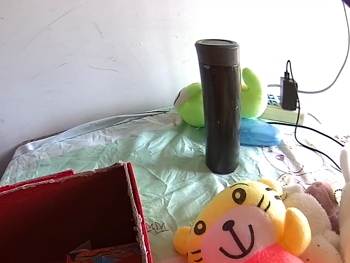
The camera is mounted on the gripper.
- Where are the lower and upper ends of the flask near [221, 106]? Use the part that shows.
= [222, 175] and [213, 39]
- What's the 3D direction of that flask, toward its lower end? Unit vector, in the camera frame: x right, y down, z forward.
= (0.11, 0.86, 0.49)
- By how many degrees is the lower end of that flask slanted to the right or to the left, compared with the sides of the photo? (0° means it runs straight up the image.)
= right by 4°
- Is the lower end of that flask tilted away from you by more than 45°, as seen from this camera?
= no
